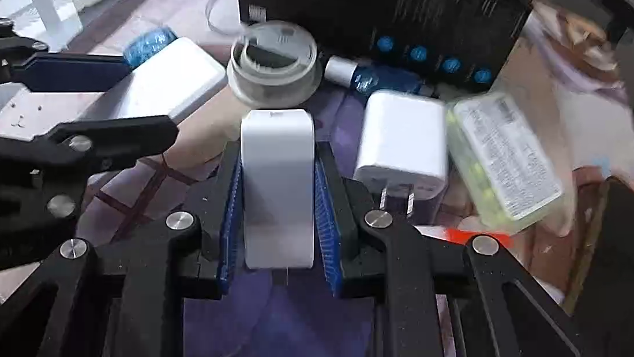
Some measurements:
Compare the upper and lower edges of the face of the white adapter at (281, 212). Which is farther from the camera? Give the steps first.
Normal (right, down, forward): x=0.03, y=0.47, z=-0.88
Result: Lower
